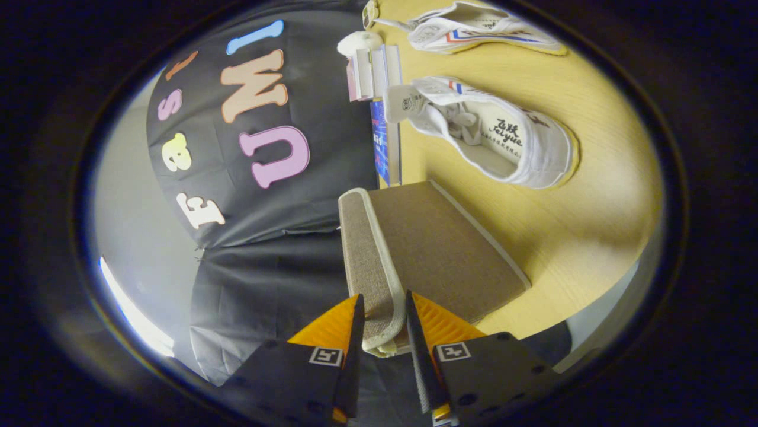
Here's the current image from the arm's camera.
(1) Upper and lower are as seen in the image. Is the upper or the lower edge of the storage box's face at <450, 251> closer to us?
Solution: the lower edge
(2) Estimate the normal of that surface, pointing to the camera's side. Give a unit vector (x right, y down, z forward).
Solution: (-0.06, -0.79, -0.61)
